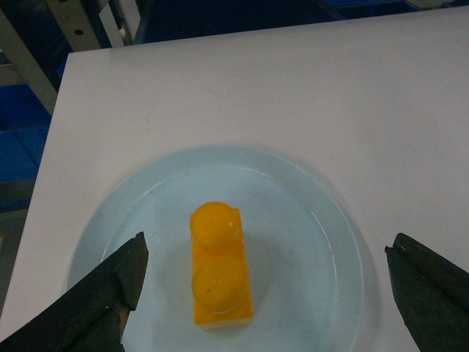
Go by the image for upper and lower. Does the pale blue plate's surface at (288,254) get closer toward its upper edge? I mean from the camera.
no

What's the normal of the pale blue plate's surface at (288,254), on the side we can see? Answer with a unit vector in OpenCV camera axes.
[-0.04, -0.56, -0.82]

